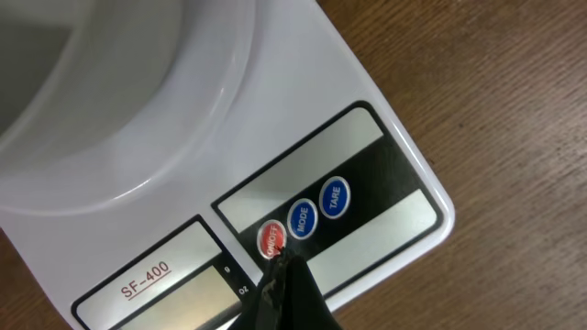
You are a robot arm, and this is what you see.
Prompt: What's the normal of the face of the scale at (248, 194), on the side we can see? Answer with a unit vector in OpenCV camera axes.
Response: (-0.05, 0.12, -0.99)

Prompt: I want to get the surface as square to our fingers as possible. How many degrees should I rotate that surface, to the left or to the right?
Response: Turn it 3 degrees right.

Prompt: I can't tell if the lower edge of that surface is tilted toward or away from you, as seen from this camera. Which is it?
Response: Away.

